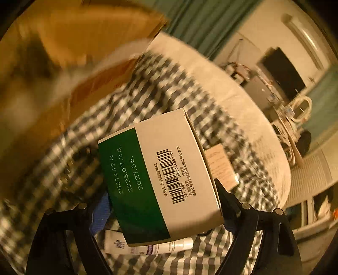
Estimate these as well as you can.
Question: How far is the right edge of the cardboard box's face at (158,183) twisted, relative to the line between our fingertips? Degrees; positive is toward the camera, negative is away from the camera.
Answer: 6

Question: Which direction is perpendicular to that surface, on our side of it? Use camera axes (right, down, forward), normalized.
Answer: x=-0.06, y=-0.25, z=-0.97

